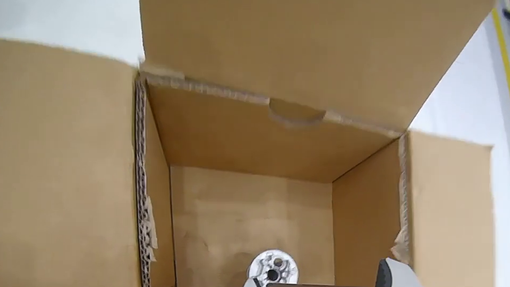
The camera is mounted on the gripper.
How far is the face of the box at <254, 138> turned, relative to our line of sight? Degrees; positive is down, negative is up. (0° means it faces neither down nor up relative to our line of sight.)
62
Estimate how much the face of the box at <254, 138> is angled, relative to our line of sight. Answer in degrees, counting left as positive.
3
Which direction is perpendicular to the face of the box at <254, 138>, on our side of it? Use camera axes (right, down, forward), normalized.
(-0.03, 0.89, -0.45)
